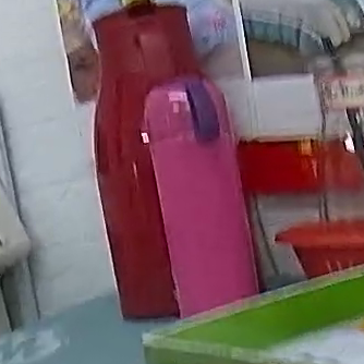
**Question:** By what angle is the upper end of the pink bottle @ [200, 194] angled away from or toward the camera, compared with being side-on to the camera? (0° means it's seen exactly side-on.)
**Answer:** 5° toward the camera.

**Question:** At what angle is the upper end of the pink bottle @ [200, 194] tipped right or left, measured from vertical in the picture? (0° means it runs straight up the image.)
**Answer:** 10° left.

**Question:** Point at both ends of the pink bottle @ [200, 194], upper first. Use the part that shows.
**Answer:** [178, 78] and [220, 311]

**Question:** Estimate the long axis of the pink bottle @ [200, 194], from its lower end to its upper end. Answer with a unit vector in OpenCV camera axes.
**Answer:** (-0.17, -0.98, -0.07)

